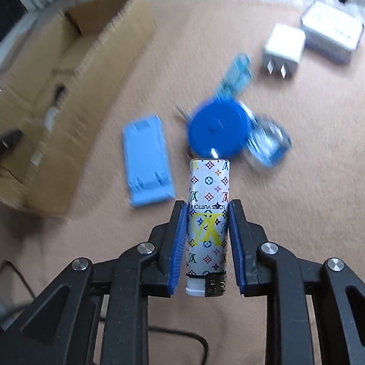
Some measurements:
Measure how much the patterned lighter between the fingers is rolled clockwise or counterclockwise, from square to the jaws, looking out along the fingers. 3° clockwise
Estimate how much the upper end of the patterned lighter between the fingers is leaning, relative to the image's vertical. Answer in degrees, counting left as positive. -3
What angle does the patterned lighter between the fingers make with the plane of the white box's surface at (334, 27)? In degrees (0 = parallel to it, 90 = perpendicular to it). 4°
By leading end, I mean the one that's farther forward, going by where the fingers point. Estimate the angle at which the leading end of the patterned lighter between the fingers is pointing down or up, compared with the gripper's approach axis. 60° up
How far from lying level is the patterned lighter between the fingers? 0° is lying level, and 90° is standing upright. 5°
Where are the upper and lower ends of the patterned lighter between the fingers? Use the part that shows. (211, 159) and (203, 296)
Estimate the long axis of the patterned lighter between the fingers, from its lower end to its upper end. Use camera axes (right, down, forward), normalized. [0.07, -0.99, 0.11]
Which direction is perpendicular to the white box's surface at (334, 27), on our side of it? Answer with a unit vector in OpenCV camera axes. [-0.27, -0.20, -0.94]
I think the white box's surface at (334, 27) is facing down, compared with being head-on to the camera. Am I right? no
